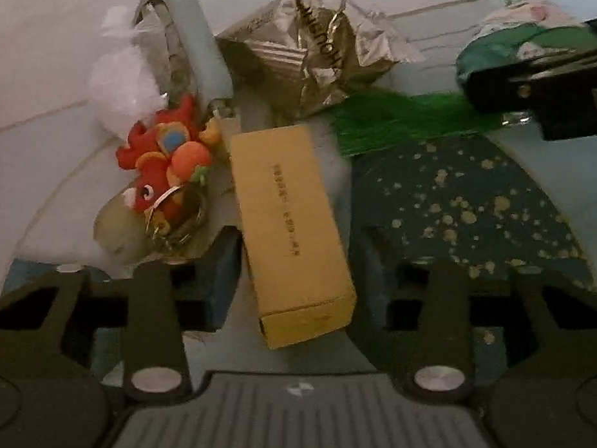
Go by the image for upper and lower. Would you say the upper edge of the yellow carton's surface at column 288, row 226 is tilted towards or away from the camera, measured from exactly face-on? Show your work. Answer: Normal (right, down, forward): (-0.02, -0.49, -0.87)
Result: away from the camera
